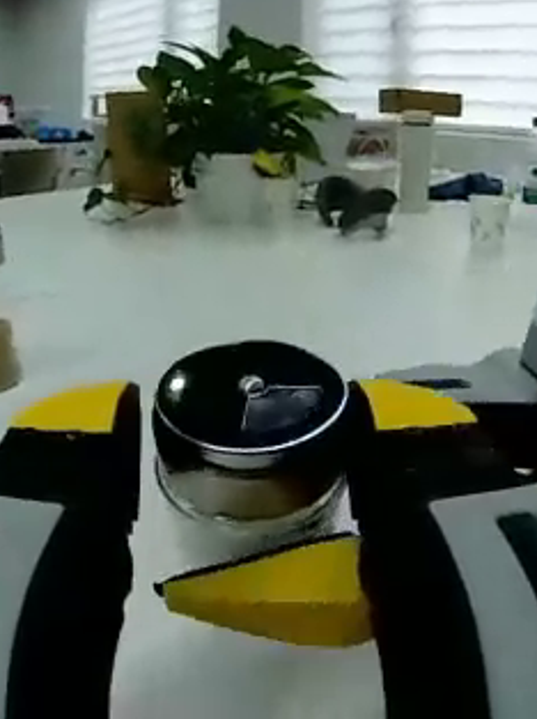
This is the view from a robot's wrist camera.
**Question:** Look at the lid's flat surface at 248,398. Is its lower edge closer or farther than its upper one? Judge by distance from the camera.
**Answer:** Closer

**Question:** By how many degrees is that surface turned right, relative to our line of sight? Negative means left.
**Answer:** -3

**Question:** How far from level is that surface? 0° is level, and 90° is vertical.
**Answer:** 15 degrees

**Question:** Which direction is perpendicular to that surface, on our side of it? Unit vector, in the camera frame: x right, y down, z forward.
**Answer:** [-0.01, -0.72, -0.69]

